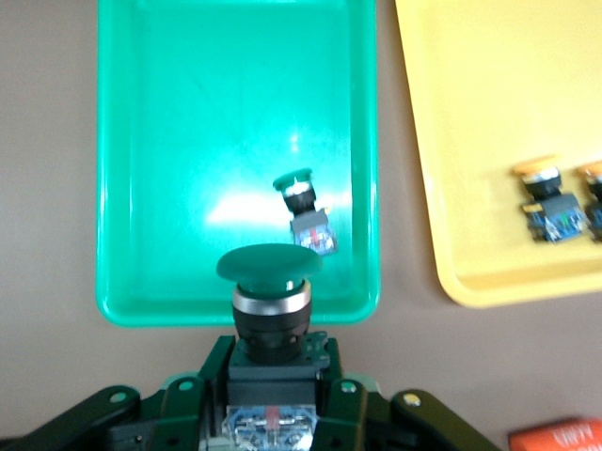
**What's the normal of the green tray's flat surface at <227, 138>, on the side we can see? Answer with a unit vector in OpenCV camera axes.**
x=0.01, y=-0.04, z=-1.00

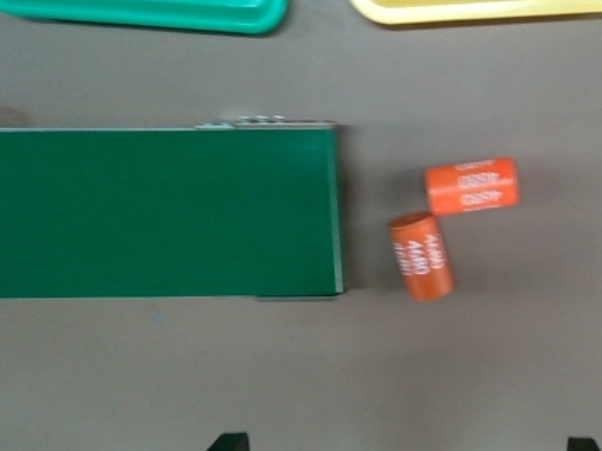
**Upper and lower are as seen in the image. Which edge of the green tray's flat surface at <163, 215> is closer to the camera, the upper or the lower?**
the upper edge

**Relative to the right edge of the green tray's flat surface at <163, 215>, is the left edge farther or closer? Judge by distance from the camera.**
farther

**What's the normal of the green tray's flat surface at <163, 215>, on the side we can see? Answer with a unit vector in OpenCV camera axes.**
x=-0.20, y=0.27, z=-0.94

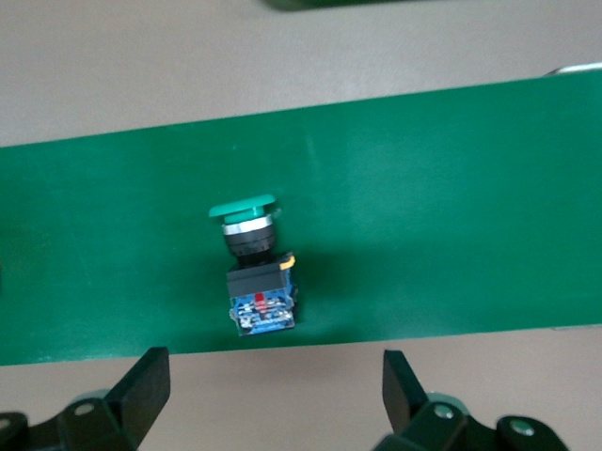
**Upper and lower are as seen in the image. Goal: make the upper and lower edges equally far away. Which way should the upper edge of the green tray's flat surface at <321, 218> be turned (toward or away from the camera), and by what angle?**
turn it 5 degrees away from the camera

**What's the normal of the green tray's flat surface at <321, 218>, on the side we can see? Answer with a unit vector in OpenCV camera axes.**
x=-0.09, y=0.11, z=-0.99

